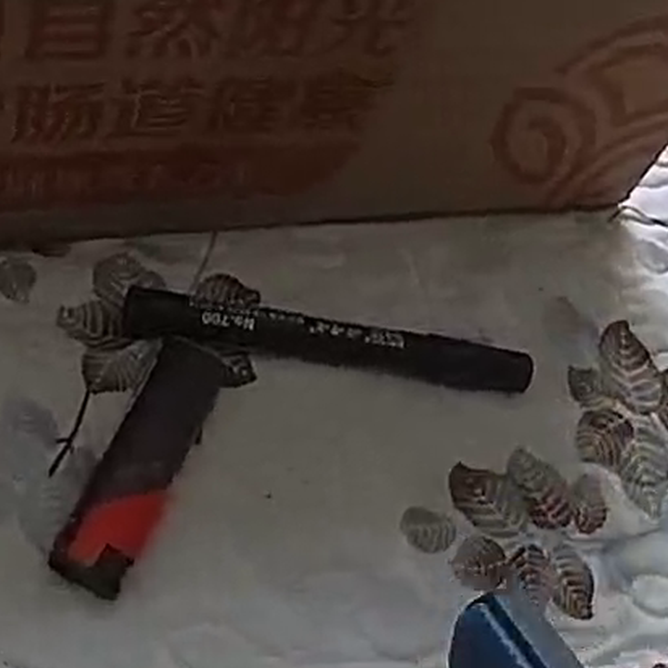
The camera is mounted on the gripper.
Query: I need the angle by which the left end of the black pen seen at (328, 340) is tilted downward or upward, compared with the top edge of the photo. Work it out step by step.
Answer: Ends: left (123, 307); right (532, 374)
Result: Up by 9 degrees
